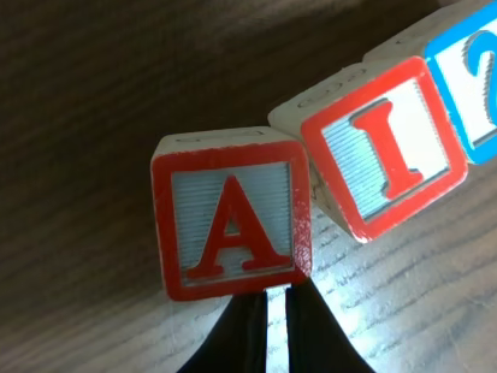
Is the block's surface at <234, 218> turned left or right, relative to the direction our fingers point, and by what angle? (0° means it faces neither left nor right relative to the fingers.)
8 deg right
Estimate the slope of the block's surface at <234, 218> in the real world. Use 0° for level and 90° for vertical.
6 deg
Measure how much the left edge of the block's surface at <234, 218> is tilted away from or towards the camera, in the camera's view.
2 deg towards
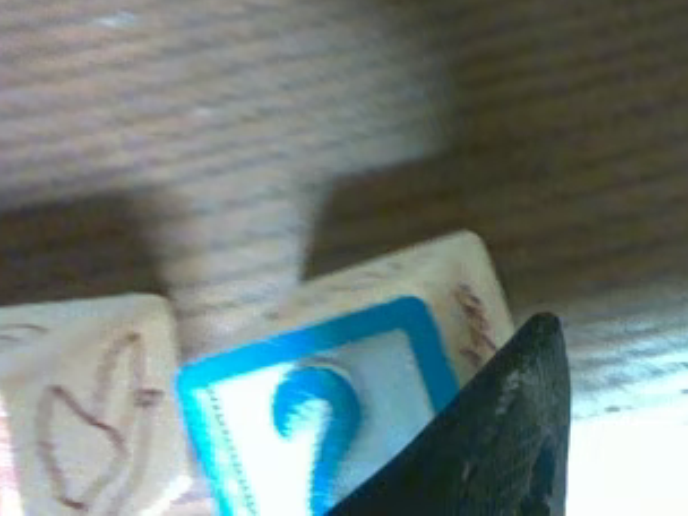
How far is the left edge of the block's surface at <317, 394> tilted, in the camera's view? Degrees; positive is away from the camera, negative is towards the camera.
21
